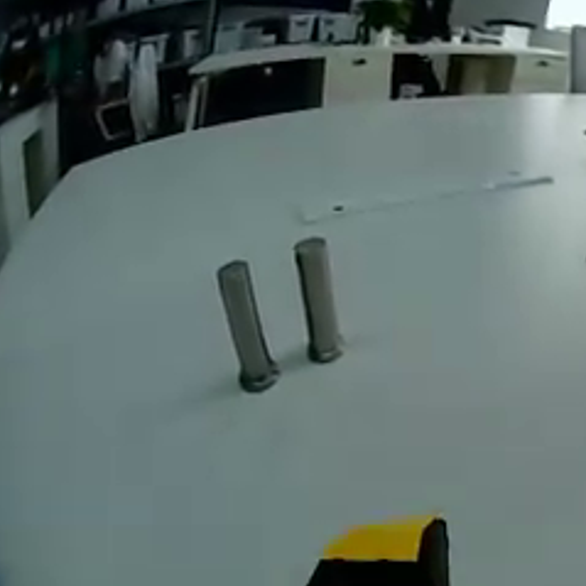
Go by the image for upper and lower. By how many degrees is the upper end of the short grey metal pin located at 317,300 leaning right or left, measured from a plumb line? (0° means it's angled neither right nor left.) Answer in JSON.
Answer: {"direction": "none", "degrees": 0}
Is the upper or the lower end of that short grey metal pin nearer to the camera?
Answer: the upper end
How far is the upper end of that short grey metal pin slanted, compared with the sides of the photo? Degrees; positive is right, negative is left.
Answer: -9
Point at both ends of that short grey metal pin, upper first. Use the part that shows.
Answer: 309,238 and 329,361
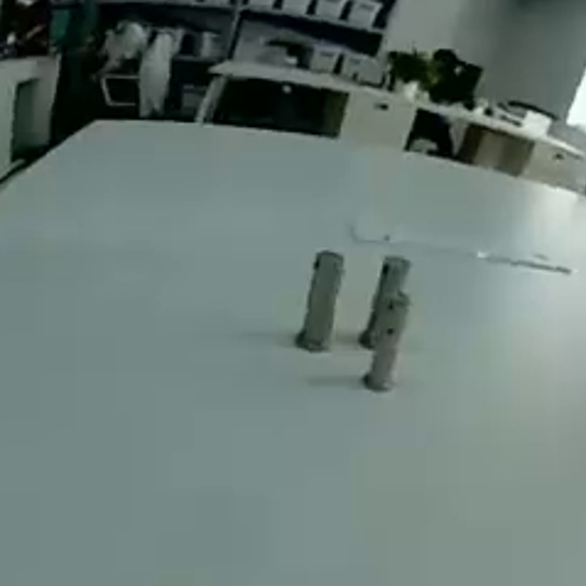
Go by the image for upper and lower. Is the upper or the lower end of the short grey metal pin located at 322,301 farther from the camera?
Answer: the lower end
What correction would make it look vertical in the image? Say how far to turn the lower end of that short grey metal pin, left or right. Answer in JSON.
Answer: {"turn": "right", "degrees": 10}
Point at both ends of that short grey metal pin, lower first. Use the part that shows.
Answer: 313,351 and 331,251
